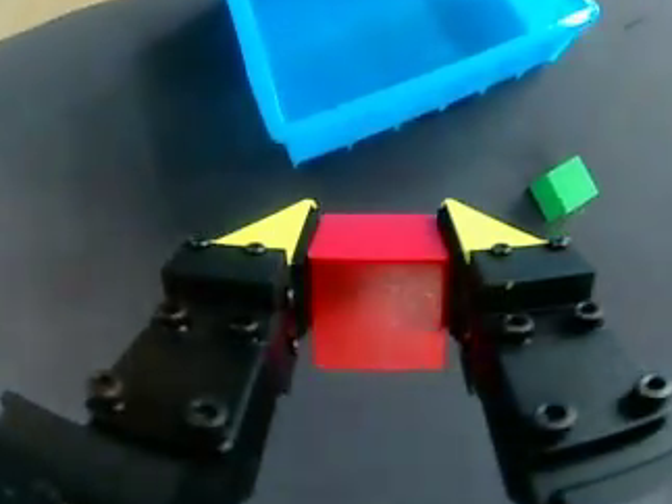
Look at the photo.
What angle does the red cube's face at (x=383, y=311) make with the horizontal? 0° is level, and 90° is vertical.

23°

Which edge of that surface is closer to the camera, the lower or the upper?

The upper edge

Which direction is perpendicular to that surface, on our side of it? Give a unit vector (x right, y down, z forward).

[-0.09, 0.31, -0.95]

